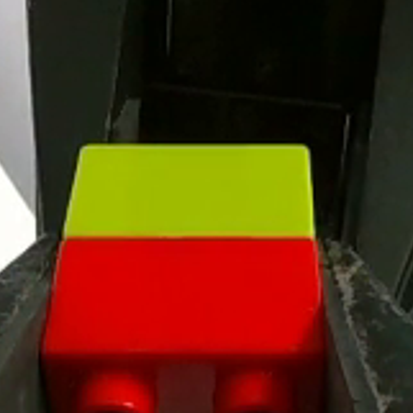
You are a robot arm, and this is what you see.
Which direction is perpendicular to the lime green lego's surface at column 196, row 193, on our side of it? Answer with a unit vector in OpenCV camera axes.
[-0.04, -0.75, -0.66]
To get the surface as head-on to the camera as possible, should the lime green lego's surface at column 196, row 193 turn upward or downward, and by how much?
turn it down by 49°
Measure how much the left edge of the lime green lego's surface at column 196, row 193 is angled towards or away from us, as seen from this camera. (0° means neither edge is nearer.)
away by 4°
